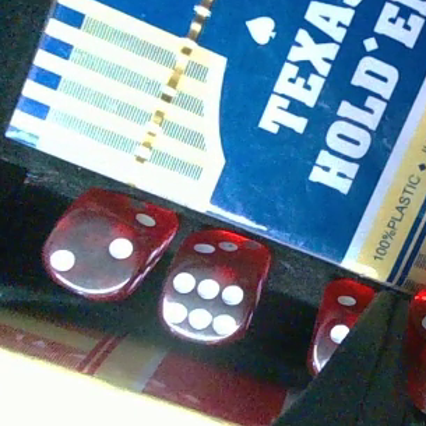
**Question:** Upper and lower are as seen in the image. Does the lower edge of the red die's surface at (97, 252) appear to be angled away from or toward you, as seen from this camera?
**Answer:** Away.

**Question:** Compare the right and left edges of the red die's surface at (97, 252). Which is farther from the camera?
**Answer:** Left.

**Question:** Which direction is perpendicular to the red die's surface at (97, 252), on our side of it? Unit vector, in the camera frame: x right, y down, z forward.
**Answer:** (-0.27, 0.26, -0.93)

